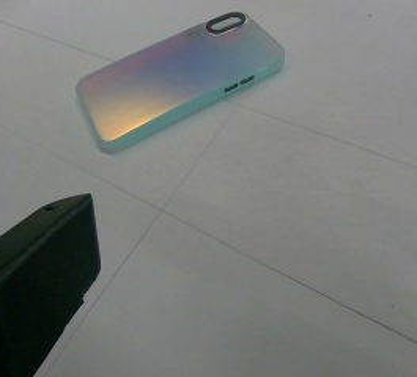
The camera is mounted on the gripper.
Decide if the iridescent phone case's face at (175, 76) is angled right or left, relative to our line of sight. left
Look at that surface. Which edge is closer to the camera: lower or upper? the lower edge
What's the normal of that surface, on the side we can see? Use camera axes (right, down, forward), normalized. x=-0.17, y=-0.49, z=-0.86
